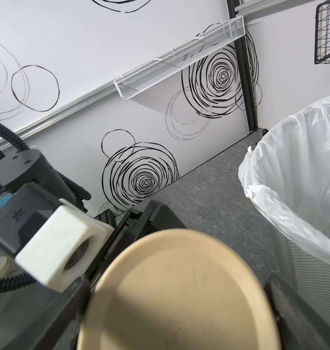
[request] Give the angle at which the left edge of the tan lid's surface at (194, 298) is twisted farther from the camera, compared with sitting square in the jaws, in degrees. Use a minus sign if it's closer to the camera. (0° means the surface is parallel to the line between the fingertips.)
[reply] 8
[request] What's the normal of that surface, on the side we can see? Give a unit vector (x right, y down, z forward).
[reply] x=-0.19, y=-0.40, z=-0.90
